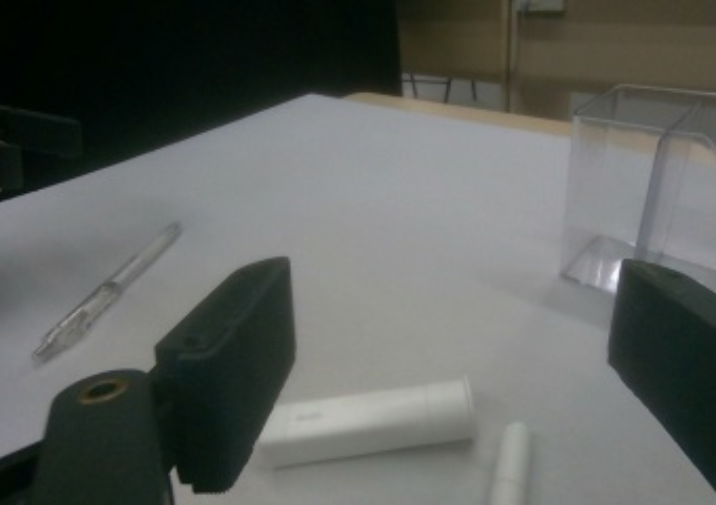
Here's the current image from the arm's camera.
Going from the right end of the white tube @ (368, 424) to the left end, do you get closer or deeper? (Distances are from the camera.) Deeper
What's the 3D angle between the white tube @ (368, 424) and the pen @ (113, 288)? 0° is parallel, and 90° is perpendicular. 76°
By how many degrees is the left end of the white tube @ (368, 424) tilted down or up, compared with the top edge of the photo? 8° down
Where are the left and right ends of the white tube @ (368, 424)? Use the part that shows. (257, 440) and (473, 408)
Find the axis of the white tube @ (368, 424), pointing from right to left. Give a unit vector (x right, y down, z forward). (-0.98, 0.15, 0.12)
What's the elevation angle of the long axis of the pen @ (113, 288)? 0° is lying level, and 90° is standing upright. 1°
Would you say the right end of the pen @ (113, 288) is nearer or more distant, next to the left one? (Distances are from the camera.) More distant
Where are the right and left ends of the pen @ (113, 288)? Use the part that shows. (178, 224) and (36, 361)
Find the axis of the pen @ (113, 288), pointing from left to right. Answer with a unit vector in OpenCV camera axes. (0.25, -0.59, 0.77)
